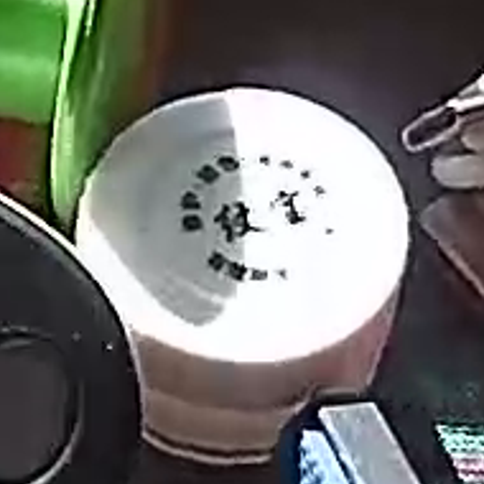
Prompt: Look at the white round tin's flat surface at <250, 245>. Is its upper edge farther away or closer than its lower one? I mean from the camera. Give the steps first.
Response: Normal (right, down, forward): x=0.07, y=-0.54, z=-0.84
Result: Farther away.

